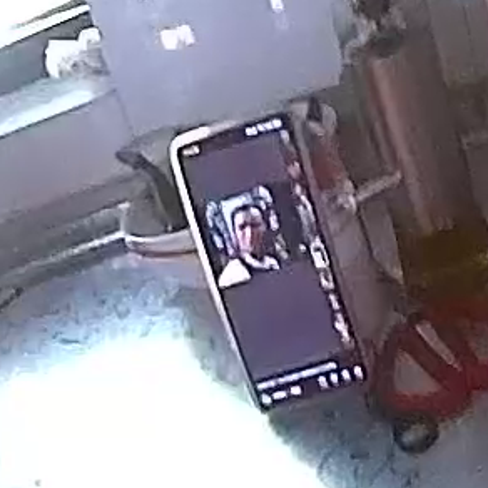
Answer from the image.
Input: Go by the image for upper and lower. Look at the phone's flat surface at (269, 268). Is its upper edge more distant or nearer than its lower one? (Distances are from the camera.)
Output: Nearer
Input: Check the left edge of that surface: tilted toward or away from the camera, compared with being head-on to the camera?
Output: Away
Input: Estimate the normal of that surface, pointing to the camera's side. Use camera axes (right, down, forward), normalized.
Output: x=-0.23, y=0.19, z=-0.95
